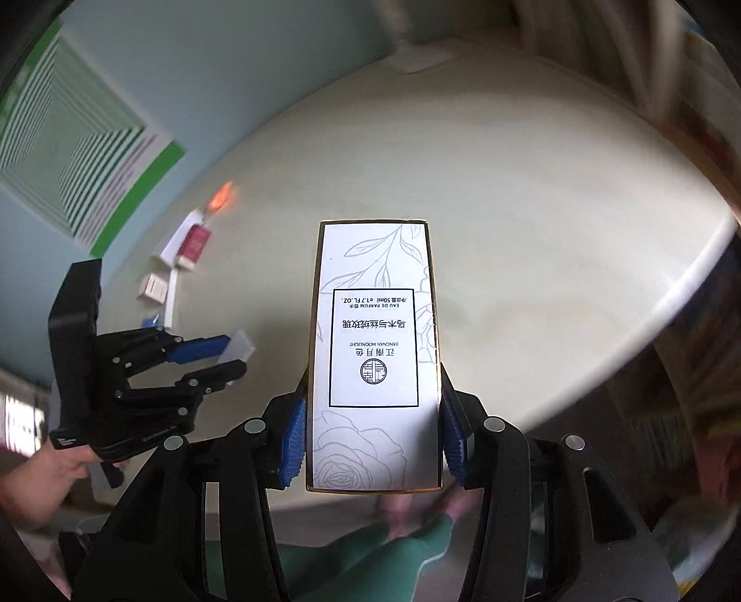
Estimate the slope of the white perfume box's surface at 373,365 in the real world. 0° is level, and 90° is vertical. 21 deg
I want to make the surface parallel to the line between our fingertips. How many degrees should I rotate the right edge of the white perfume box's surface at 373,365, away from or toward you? turn it 1 deg away from me
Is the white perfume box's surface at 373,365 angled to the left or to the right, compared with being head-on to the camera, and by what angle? 1 deg left
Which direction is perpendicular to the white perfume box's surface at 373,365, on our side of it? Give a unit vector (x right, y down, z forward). (-0.03, -0.35, -0.94)
